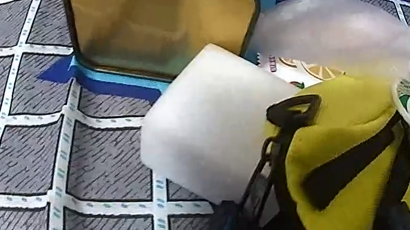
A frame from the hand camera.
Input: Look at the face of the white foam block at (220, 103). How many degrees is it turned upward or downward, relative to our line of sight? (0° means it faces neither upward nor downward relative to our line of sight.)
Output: 36 degrees upward.
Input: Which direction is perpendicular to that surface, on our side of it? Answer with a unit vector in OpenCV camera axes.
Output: x=0.05, y=-0.55, z=-0.83
